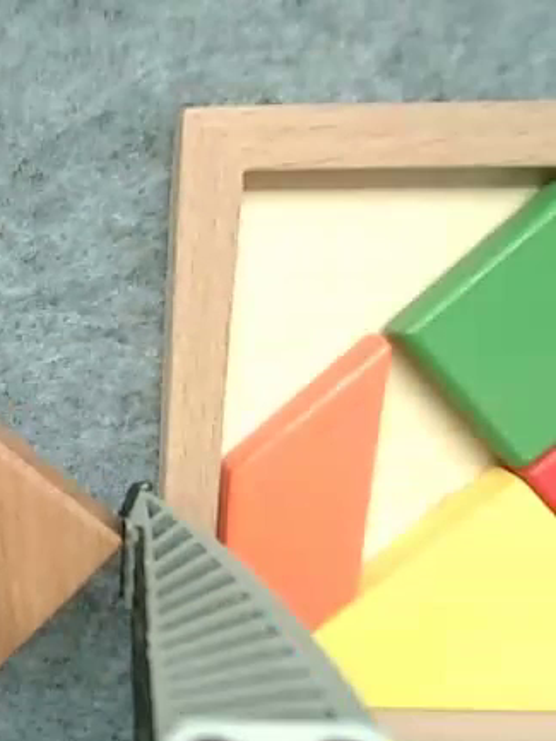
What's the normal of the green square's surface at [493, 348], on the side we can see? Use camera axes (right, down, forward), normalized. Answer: [0.28, 0.22, -0.94]
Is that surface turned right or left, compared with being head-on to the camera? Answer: Right.
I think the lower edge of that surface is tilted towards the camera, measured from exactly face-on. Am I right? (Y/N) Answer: N
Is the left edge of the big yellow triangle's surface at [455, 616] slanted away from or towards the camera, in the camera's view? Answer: Towards.
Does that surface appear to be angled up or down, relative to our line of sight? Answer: Down.
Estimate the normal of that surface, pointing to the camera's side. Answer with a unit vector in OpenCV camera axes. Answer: [0.24, 0.24, -0.94]
